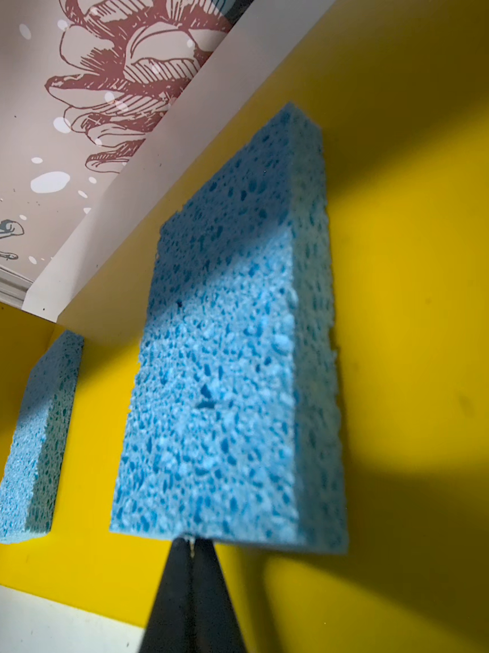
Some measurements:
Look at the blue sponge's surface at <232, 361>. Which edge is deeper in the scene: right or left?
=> Left.
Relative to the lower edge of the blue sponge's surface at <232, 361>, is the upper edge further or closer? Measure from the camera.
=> Further.
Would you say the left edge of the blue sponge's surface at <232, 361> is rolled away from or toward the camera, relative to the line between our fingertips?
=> Away.
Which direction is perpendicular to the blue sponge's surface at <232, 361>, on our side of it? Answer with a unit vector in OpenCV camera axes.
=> x=-0.70, y=-0.37, z=-0.61
